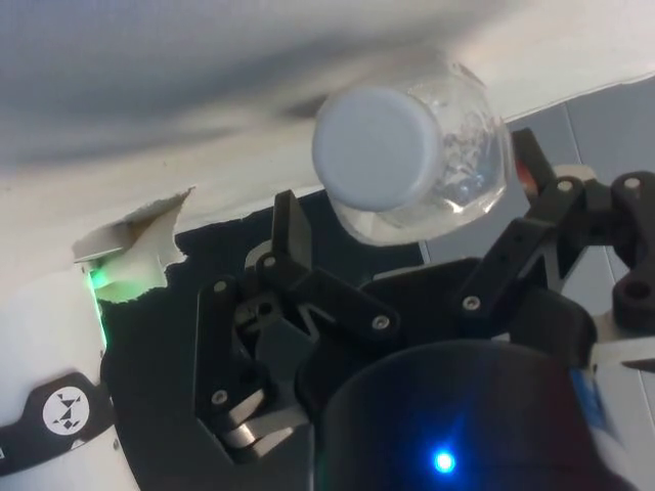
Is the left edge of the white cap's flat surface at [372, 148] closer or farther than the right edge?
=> Farther.
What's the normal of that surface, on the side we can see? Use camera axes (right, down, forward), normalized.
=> x=-0.27, y=0.16, z=-0.95
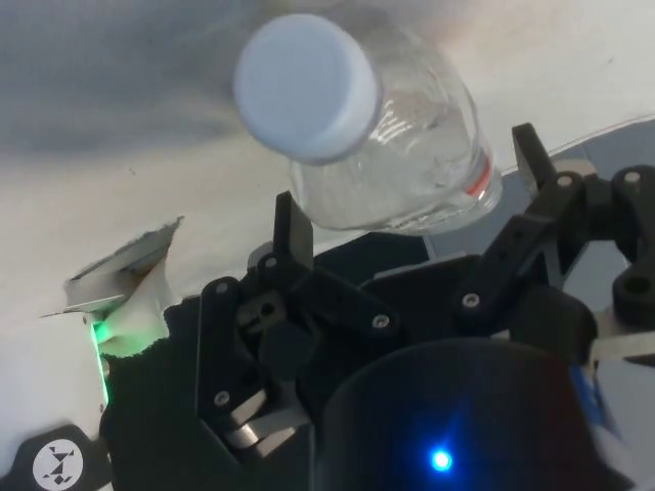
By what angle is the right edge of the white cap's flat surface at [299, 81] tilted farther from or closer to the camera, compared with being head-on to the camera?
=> Closer by 21 deg.
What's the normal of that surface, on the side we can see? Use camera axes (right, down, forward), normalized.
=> x=-0.31, y=0.03, z=-0.95
